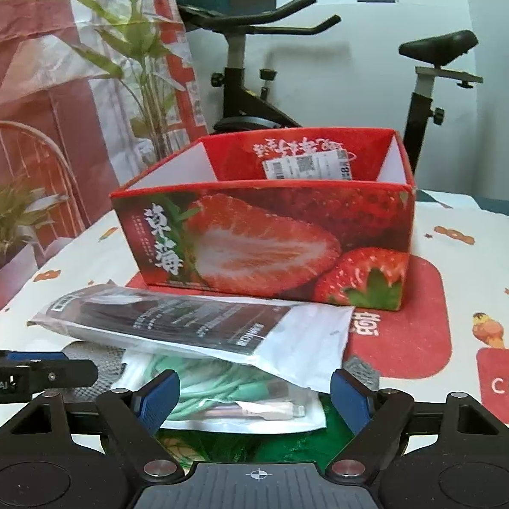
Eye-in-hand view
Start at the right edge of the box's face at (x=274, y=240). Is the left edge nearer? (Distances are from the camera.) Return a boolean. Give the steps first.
Normal (right, down, forward): [-0.34, 0.55, -0.76]
Result: False

